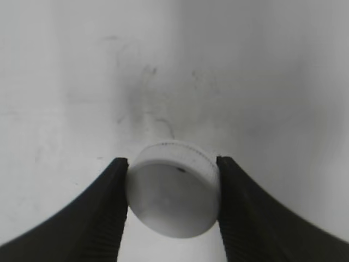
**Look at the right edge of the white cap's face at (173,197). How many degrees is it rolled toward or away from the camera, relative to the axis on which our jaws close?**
toward by 14°

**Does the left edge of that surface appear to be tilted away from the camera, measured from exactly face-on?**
yes

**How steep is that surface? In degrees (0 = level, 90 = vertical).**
9°

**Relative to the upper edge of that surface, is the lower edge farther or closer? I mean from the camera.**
farther

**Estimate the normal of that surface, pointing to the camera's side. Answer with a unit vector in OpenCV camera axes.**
[-0.22, 0.32, -0.92]

